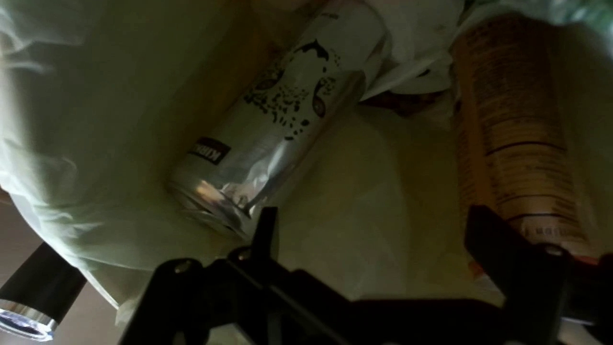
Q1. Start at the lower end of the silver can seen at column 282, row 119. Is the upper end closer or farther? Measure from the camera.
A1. Farther

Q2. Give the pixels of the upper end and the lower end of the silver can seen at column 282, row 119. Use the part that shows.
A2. column 376, row 14 and column 194, row 218

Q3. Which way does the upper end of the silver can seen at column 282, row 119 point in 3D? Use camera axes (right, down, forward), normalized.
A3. (0.59, -0.74, 0.33)

